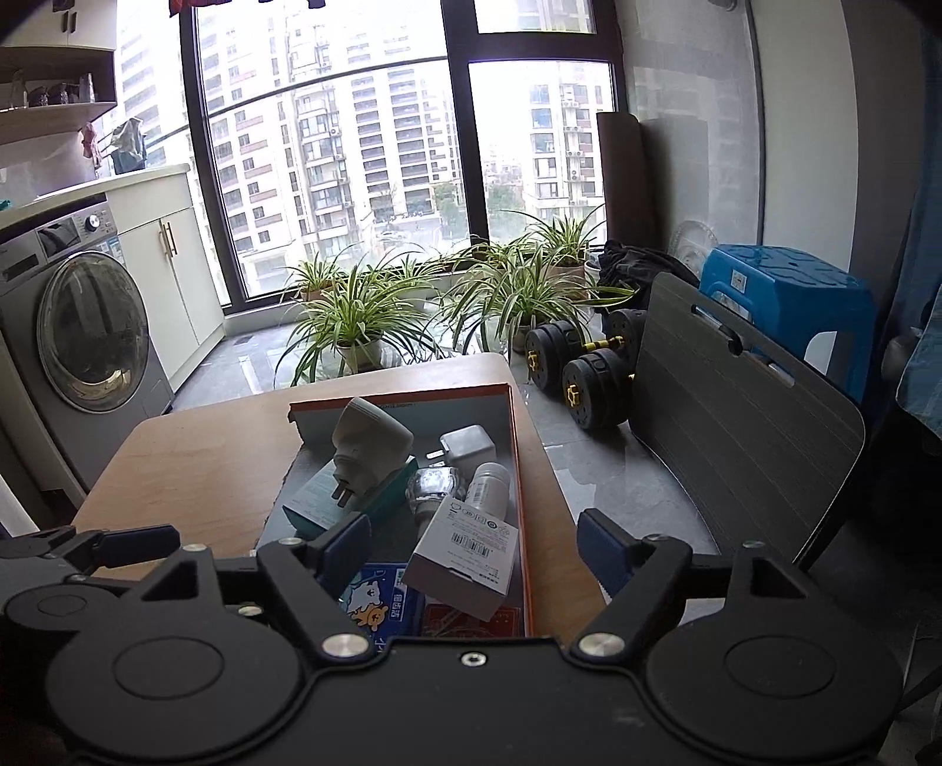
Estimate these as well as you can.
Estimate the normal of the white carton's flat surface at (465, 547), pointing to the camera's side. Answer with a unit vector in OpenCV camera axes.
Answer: (0.33, -0.87, -0.36)
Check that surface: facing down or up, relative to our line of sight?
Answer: up
